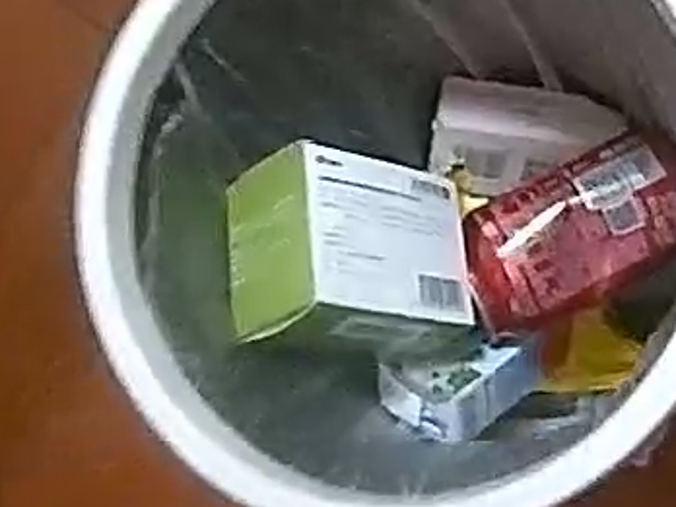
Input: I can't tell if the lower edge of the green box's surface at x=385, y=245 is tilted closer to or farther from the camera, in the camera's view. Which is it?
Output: closer
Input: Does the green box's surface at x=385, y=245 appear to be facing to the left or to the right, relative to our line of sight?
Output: right
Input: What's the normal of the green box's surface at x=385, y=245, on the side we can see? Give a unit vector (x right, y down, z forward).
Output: [0.62, -0.29, -0.73]
